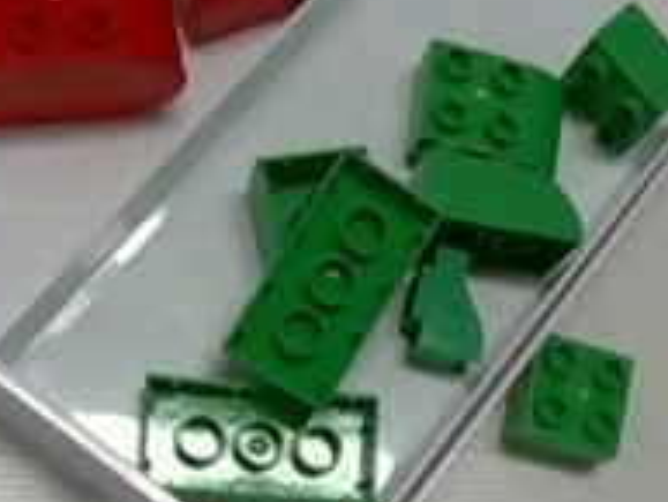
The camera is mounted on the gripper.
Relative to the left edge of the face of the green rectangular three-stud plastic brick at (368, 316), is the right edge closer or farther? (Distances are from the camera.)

Farther

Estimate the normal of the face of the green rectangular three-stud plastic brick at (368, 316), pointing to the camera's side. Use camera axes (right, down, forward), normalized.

x=0.12, y=-0.08, z=-0.99

